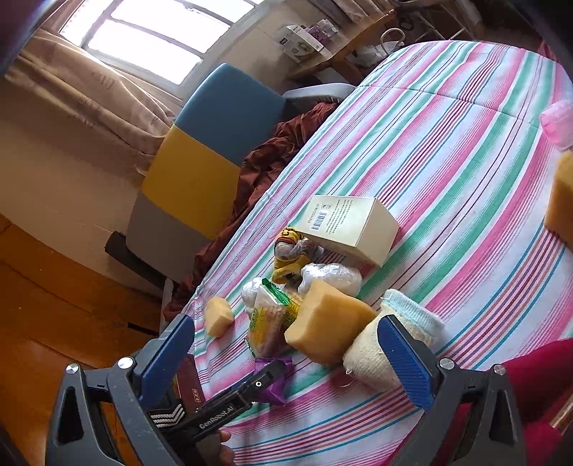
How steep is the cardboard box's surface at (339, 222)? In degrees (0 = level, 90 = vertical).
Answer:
2 deg
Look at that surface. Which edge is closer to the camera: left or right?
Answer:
The right edge
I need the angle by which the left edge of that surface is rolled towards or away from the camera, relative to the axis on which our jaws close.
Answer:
48 deg away from the camera
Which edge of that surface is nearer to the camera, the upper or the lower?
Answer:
The lower edge
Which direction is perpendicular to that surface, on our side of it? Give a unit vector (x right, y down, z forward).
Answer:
(-0.74, -0.46, -0.50)
